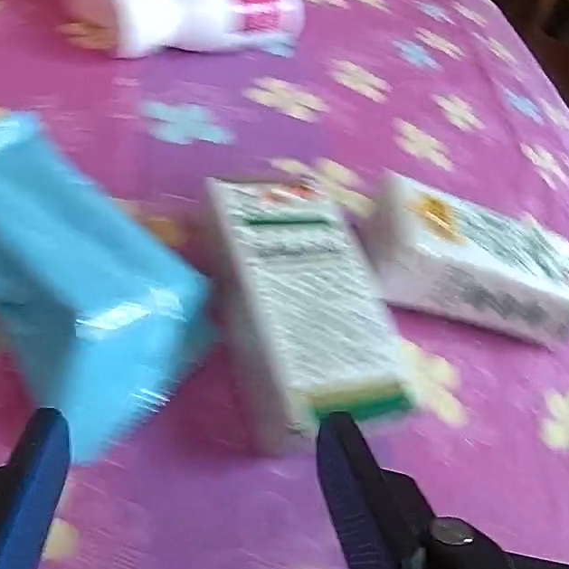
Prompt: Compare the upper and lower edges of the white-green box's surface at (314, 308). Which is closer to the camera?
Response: Lower.

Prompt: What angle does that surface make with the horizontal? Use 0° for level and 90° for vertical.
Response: 0 degrees.

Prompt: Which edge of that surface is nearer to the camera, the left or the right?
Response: Left.

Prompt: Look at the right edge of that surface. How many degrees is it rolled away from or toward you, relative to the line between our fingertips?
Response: 12 degrees away.

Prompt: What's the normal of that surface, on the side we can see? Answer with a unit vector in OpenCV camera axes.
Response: x=0.35, y=-0.57, z=-0.74

